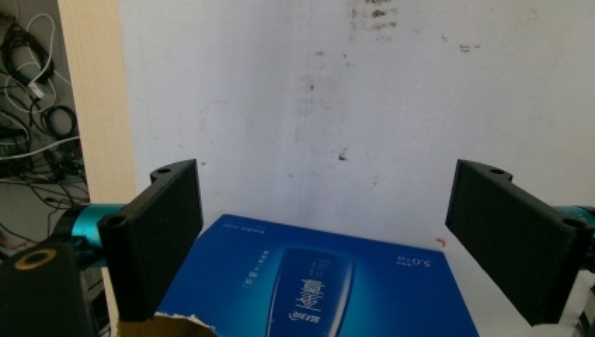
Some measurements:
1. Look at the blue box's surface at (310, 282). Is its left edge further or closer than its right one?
Closer
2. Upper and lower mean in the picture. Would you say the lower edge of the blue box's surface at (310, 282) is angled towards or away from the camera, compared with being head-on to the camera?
Towards
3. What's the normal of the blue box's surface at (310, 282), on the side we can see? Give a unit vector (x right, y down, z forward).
x=0.08, y=-0.95, z=-0.30
